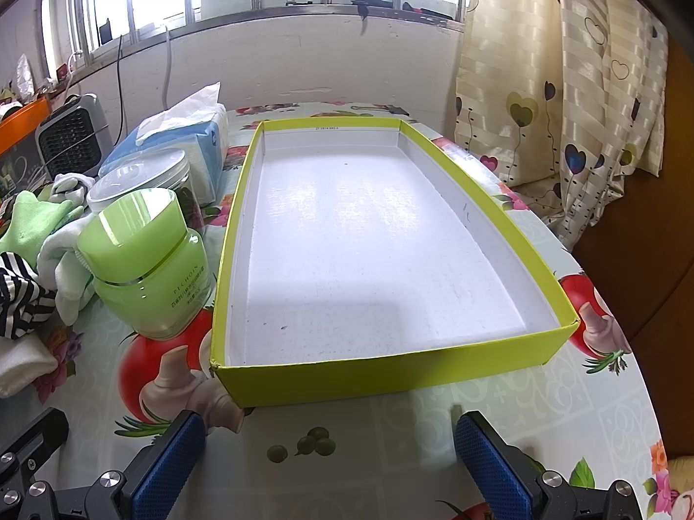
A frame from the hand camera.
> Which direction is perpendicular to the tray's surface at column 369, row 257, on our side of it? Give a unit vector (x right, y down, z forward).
x=0.04, y=-0.75, z=-0.66
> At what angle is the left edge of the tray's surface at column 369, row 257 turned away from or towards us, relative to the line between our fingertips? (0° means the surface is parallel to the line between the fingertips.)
away by 1°
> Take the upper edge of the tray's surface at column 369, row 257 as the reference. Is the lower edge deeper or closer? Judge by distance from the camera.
closer
